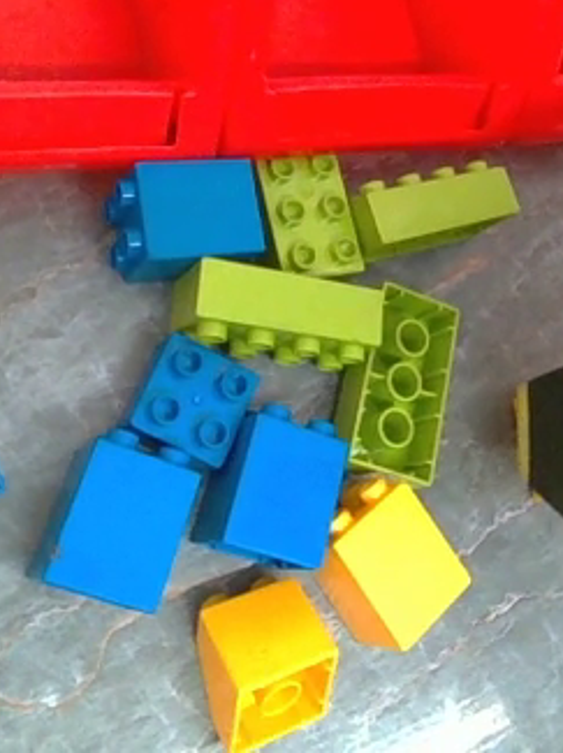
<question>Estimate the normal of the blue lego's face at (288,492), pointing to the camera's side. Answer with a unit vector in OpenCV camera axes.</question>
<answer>(0.36, -0.15, -0.92)</answer>
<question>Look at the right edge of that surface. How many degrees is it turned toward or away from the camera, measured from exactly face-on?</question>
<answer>22° away from the camera</answer>
